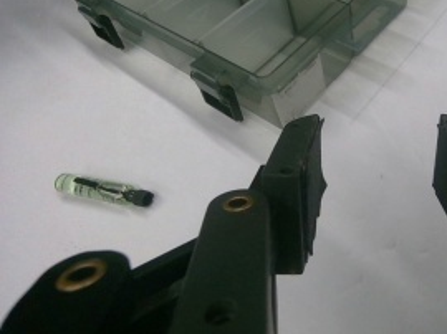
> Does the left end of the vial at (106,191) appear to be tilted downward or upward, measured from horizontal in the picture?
upward
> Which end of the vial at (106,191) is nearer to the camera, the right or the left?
the right end
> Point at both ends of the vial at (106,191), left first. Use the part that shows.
(55,181) and (152,199)
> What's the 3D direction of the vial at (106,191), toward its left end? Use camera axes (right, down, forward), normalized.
[-0.85, -0.15, 0.51]
